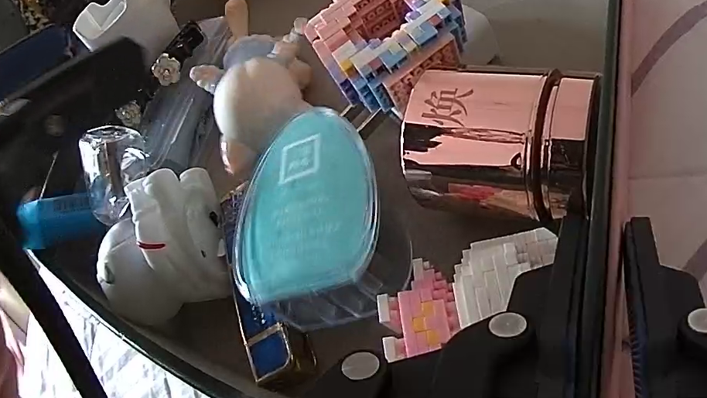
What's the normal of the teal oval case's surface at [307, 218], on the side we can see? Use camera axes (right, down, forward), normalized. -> [-0.50, -0.41, -0.76]
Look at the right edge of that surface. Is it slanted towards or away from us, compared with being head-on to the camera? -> Towards us.
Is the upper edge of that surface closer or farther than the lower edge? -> Farther.
